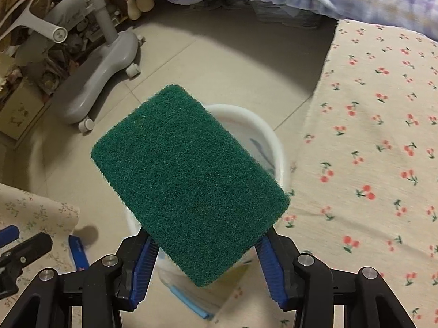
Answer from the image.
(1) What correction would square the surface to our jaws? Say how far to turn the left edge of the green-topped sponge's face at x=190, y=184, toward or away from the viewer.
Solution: Turn it 2 degrees away from the viewer
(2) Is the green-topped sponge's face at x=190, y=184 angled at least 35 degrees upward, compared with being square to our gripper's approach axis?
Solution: No
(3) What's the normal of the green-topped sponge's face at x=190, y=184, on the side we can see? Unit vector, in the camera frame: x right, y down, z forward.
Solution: [0.09, -0.16, -0.98]
